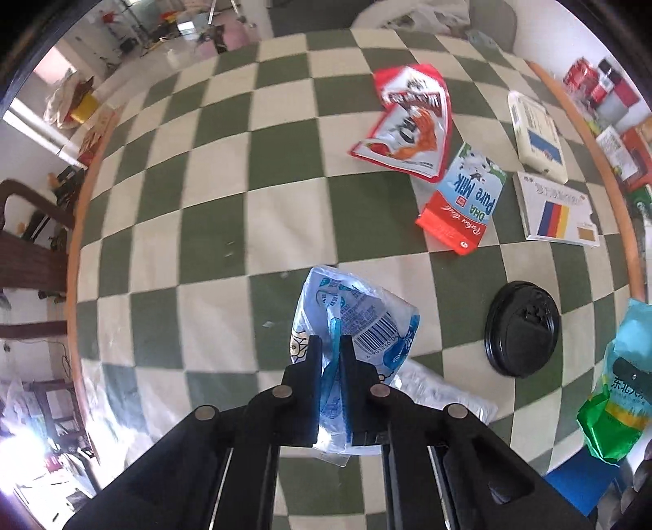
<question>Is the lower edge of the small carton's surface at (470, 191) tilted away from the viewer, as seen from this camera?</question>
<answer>no</answer>
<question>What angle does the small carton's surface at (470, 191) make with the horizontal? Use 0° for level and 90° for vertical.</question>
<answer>5 degrees</answer>
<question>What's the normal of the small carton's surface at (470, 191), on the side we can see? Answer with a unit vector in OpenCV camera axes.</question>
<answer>(-0.05, -0.12, -0.99)</answer>
